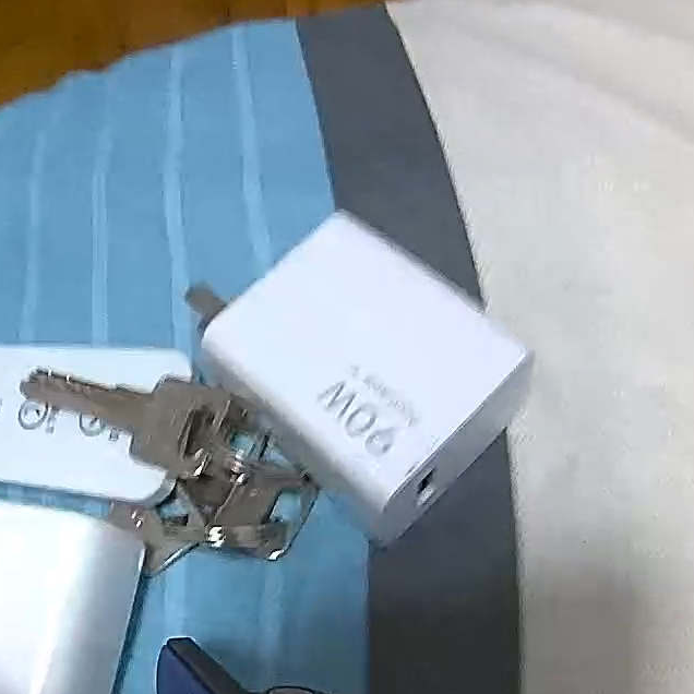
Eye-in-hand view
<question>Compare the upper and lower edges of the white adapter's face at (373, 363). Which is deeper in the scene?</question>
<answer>upper</answer>
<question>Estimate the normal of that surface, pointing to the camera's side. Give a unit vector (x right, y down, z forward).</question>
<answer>x=-0.06, y=-0.51, z=-0.86</answer>
